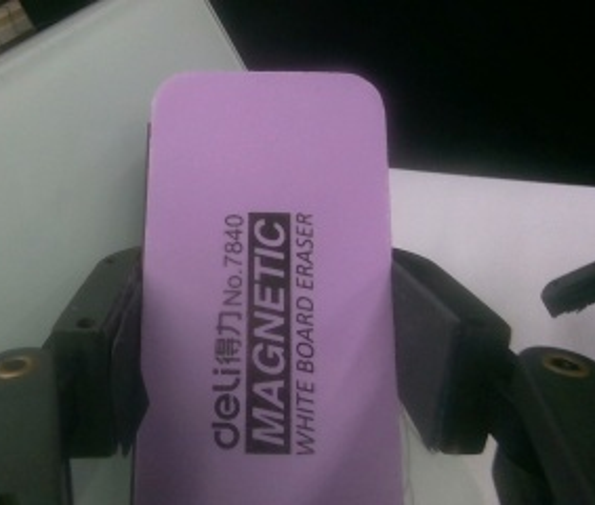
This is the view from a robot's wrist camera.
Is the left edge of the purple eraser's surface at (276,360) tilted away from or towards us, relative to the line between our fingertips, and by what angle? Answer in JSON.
{"direction": "towards", "degrees": 2}
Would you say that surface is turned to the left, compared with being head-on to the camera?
No
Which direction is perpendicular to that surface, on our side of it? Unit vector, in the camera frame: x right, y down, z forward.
[0.21, -0.05, -0.98]
